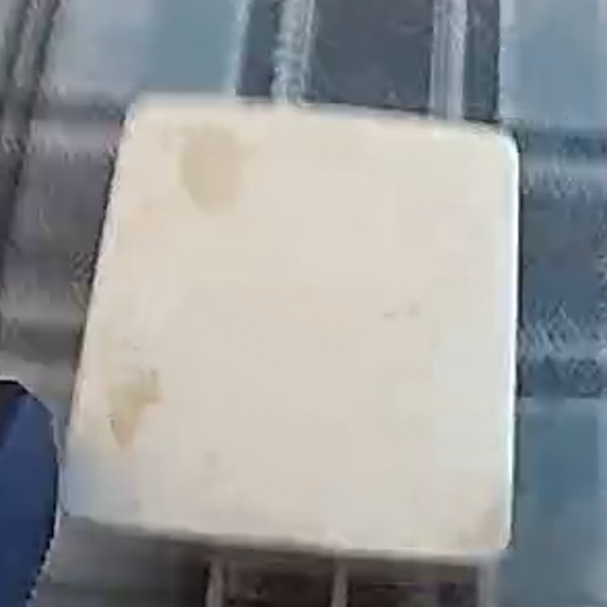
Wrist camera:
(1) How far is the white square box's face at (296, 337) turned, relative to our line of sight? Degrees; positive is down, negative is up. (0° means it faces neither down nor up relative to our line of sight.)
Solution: -18
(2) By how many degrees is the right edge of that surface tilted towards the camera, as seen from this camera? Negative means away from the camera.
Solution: 0
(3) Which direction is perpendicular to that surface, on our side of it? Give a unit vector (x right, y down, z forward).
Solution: x=0.00, y=-0.34, z=-0.94
